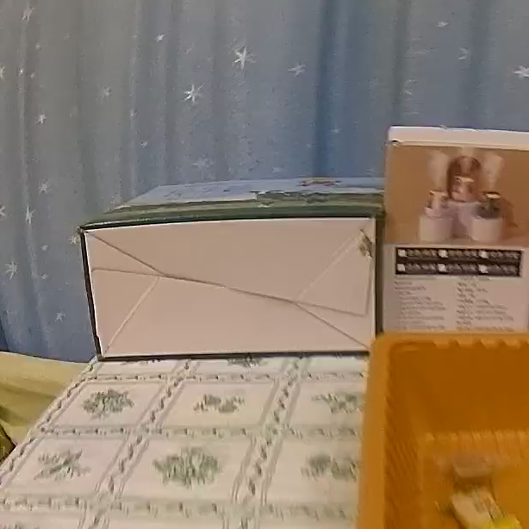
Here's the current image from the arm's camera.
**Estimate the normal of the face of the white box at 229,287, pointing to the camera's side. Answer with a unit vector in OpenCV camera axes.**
x=-0.21, y=0.22, z=-0.95

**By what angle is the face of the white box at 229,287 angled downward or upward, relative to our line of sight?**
Down by 15 deg.

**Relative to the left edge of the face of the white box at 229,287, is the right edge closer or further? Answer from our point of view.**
Closer.

